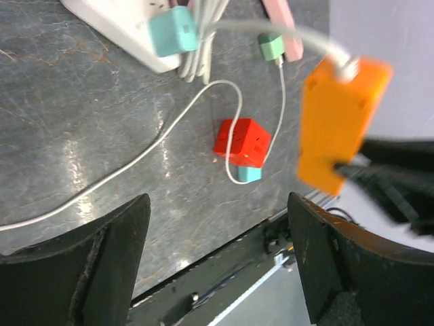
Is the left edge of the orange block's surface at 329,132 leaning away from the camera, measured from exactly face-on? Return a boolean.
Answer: True
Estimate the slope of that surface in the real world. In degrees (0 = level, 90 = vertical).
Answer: 81 deg.
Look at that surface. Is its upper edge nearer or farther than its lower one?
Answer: Nearer.
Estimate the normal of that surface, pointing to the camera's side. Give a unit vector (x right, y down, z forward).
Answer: (-0.60, 0.74, -0.30)
